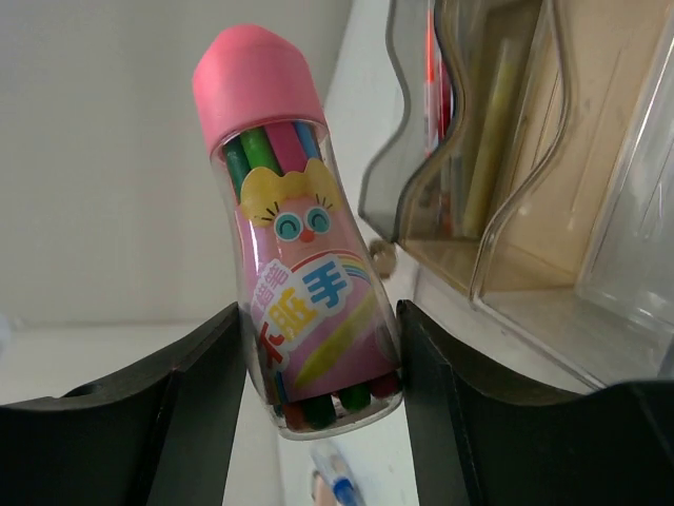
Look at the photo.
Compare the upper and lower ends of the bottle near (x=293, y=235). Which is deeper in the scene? Upper.
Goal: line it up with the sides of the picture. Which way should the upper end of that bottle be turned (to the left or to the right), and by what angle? Turn it 14° right.
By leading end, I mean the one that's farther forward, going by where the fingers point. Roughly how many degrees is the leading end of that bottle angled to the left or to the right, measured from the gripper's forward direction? 16° left.
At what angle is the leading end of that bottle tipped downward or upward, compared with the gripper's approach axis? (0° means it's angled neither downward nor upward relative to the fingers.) 29° up.
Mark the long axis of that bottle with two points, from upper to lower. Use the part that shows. (x=242, y=25) and (x=342, y=432)
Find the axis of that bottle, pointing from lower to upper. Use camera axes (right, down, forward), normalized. x=-0.25, y=-0.95, z=0.19
